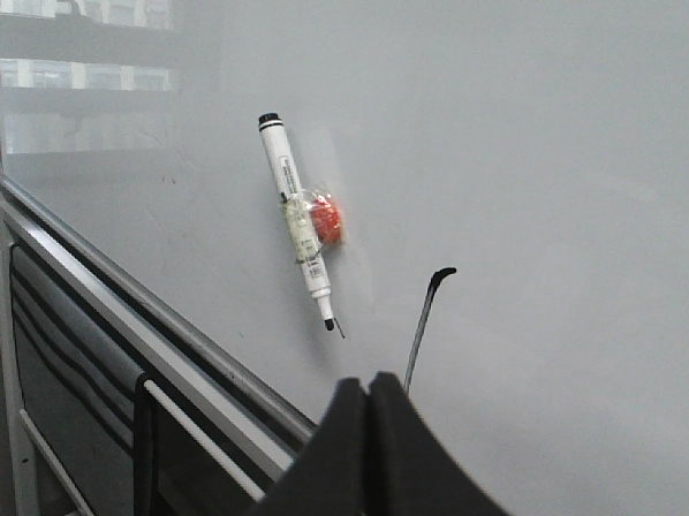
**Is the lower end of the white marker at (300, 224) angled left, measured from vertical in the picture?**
no

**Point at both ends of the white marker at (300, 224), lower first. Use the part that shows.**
(332, 329) and (266, 113)

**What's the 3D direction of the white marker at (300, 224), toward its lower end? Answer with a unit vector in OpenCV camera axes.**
x=0.29, y=0.96, z=0.02

